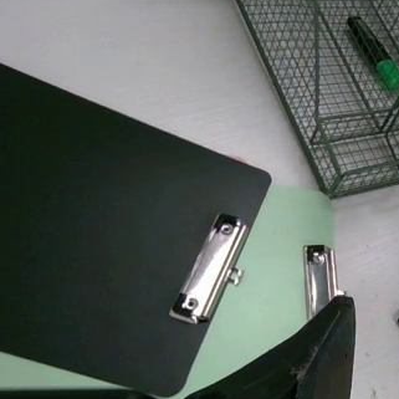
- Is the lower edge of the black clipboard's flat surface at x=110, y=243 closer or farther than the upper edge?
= Closer
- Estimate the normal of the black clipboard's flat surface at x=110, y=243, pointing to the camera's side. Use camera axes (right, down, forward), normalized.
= [0.05, -0.50, -0.87]
